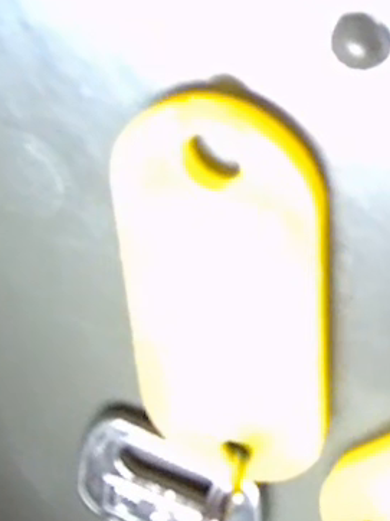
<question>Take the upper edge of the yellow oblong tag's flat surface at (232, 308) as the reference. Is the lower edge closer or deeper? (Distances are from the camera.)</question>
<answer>deeper</answer>
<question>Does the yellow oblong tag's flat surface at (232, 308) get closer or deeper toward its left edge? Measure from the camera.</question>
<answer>deeper</answer>
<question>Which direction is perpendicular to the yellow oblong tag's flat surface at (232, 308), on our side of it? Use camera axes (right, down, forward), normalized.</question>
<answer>x=-0.43, y=0.59, z=-0.68</answer>
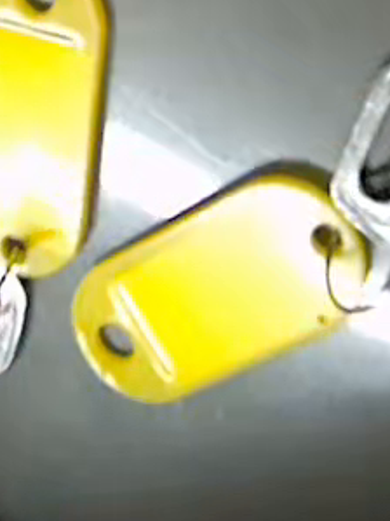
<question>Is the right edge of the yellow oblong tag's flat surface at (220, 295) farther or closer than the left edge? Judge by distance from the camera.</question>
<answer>closer</answer>
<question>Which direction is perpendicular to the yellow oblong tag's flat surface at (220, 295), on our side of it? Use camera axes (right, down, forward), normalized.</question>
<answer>x=-0.32, y=0.44, z=-0.84</answer>
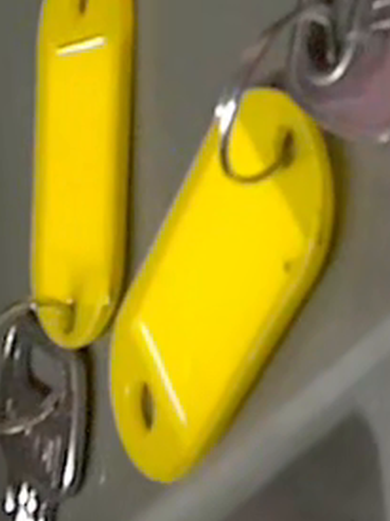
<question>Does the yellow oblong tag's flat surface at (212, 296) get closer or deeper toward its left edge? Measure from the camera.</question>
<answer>deeper</answer>
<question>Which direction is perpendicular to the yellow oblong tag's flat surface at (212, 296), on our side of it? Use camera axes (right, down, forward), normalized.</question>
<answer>x=-0.83, y=0.06, z=-0.56</answer>
